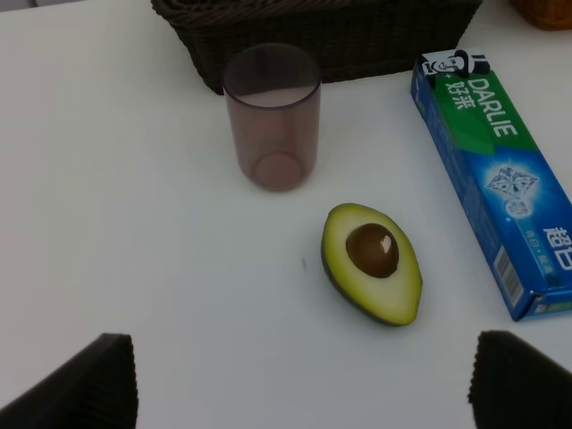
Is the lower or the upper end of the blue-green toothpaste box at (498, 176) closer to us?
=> Lower
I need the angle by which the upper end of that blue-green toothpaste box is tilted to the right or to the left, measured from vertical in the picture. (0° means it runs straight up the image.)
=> Left by 25 degrees
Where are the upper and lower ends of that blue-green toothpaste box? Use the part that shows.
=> (439, 47) and (561, 313)
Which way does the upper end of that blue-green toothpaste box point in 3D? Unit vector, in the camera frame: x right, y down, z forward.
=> [-0.14, -0.82, 0.55]
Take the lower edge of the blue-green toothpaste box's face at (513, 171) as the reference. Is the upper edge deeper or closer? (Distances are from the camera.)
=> Deeper
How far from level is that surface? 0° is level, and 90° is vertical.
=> 2 degrees
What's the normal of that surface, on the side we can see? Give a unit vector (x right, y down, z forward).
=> [-0.02, -0.56, -0.83]
